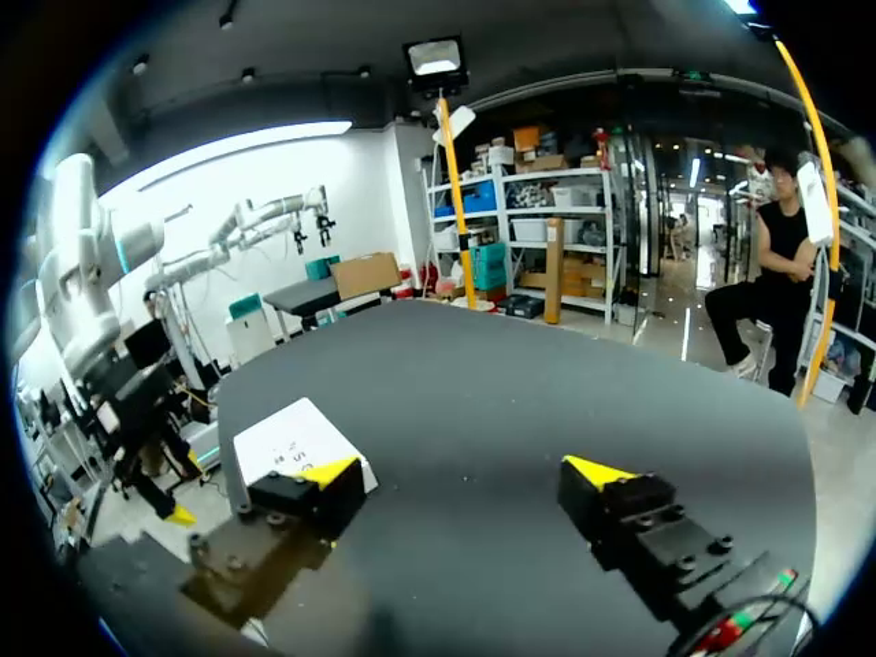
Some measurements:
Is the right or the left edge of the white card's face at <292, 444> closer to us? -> right
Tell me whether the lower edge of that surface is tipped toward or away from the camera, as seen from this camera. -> toward
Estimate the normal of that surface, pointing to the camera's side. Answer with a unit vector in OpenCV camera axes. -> x=-0.15, y=-0.93, z=-0.34
